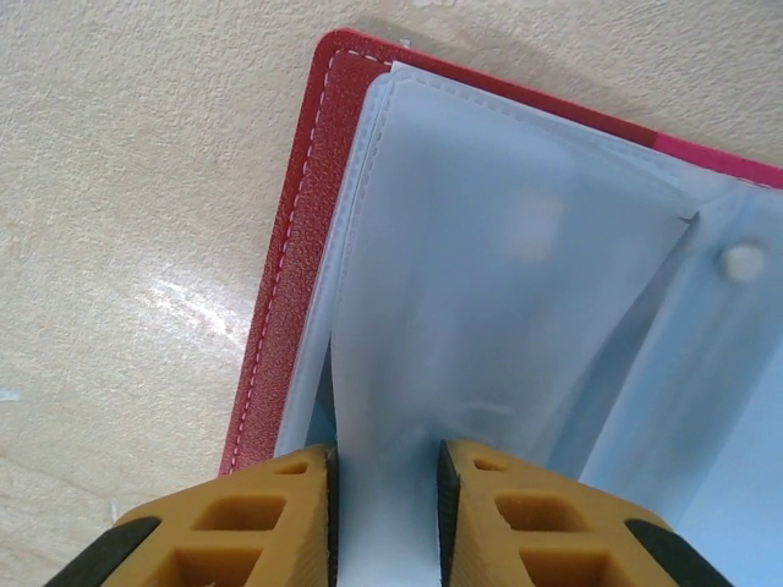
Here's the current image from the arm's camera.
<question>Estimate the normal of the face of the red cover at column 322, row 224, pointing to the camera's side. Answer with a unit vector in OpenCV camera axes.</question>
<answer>[-0.10, 0.27, -0.96]</answer>
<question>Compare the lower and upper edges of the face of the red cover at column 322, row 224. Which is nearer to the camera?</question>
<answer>upper</answer>
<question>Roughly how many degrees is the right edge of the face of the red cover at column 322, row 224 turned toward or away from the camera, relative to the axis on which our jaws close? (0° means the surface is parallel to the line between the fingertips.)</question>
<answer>toward by 6 degrees</answer>
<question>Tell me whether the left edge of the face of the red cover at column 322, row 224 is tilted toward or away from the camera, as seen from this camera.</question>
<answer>away</answer>
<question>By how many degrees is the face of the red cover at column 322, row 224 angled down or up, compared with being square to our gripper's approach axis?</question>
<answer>up by 11 degrees</answer>
